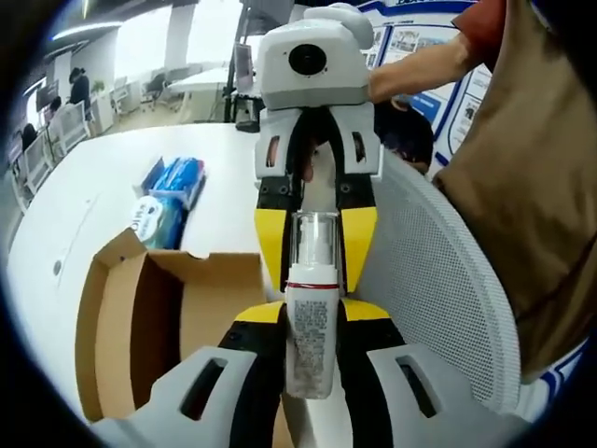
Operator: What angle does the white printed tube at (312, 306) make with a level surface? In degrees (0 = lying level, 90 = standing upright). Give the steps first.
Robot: Ends: upper (317, 212); lower (305, 397)
Axis, lower to upper (right, down, forward): (0.07, -0.97, 0.23)
Up: (0.19, -0.67, -0.71)
Result: 30 degrees
